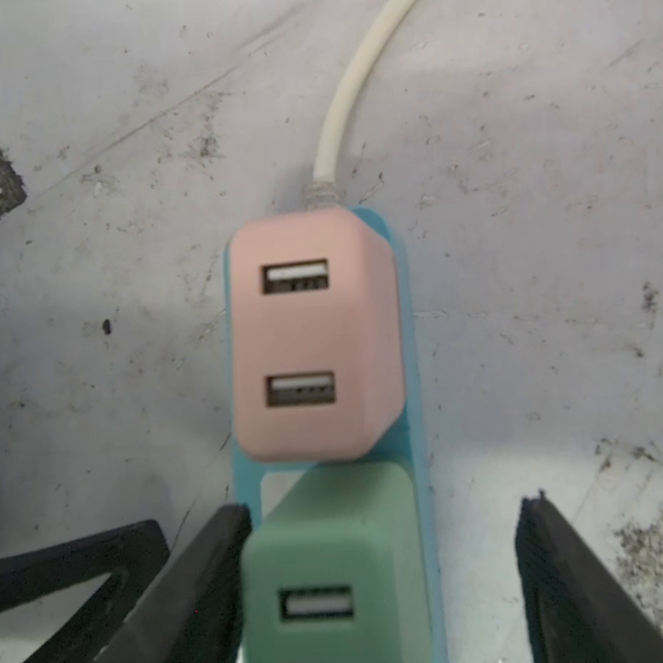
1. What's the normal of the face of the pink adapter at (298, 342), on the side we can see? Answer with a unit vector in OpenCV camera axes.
x=-0.24, y=0.05, z=-0.97
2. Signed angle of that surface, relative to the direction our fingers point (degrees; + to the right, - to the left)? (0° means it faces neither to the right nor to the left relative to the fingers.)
-10
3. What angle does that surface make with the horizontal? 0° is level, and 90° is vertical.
2 deg
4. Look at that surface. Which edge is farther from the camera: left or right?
the left edge
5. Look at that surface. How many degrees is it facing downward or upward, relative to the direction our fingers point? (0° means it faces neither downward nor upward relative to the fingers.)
upward by 33 deg
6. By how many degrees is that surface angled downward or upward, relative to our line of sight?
downward by 4 deg
